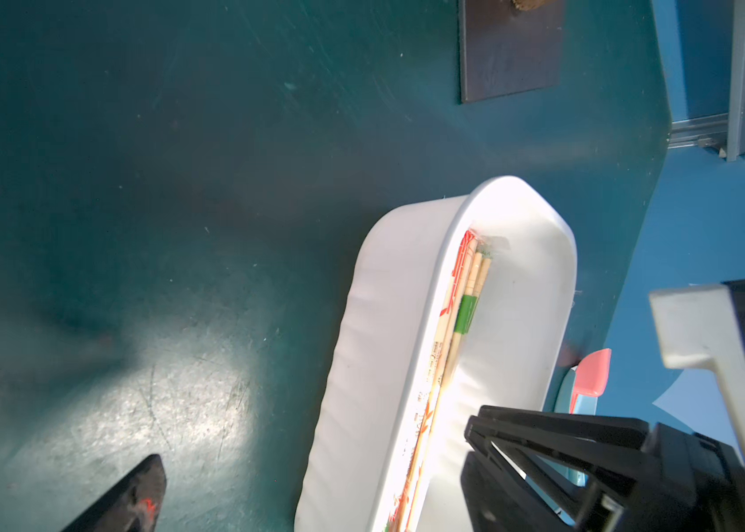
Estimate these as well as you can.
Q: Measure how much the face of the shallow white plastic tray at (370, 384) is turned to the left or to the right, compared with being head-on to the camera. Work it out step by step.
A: Normal (right, down, forward): (-0.80, -0.22, -0.57)
Result: left by 53°
